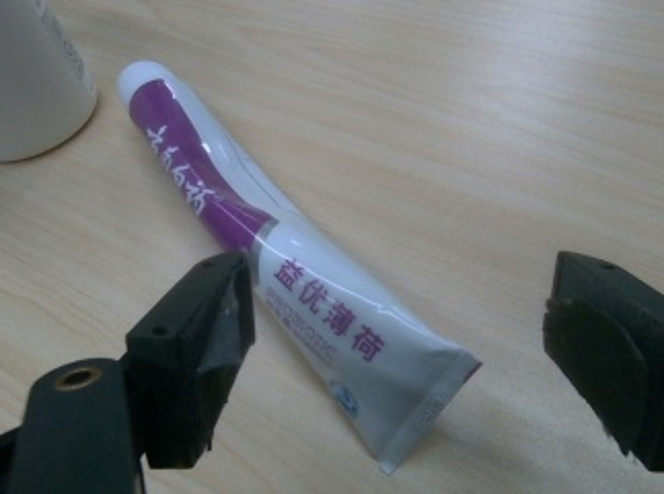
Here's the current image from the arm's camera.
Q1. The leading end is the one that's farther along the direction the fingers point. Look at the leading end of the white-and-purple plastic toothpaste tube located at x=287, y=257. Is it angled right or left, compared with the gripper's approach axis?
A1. Left

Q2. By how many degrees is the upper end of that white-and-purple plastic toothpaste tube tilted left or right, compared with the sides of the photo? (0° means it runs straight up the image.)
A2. Left by 40°

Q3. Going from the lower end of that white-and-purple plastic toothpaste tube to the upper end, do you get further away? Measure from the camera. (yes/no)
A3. Yes

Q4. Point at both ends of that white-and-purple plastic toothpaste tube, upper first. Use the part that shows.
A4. x=128, y=67 and x=434, y=431

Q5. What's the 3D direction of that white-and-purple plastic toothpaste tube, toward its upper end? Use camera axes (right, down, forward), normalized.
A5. x=-0.58, y=-0.62, z=0.52

